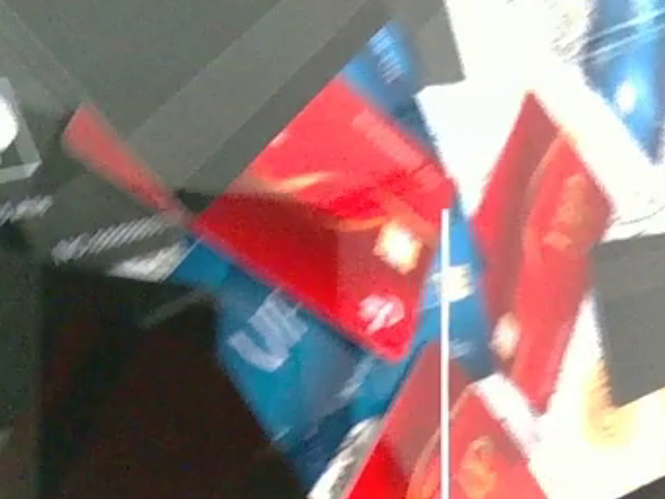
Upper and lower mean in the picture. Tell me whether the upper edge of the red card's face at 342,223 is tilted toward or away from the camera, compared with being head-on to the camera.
away
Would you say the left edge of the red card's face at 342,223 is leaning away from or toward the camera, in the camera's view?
toward
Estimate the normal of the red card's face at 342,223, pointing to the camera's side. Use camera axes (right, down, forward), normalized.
x=0.64, y=-0.20, z=-0.74
